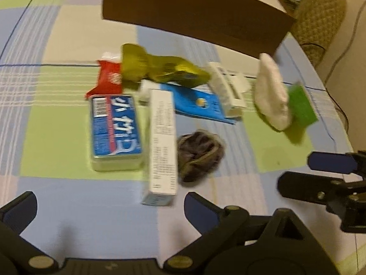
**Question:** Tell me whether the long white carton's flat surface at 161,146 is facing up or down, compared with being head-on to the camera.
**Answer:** Up.

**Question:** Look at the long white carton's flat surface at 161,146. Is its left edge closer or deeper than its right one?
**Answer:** Closer.

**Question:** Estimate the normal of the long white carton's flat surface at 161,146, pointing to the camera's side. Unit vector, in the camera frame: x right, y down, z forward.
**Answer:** x=0.33, y=-0.48, z=-0.82

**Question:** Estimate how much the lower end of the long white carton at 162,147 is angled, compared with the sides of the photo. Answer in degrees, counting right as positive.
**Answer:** 0

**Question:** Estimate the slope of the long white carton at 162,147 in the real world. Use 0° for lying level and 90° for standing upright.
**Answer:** 1°.

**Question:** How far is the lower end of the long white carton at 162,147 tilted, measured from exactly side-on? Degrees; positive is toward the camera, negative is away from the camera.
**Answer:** 29

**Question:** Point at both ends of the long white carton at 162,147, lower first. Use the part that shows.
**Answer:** 161,206 and 162,88

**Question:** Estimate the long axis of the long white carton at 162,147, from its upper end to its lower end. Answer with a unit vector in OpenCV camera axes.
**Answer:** x=0.04, y=0.87, z=-0.49

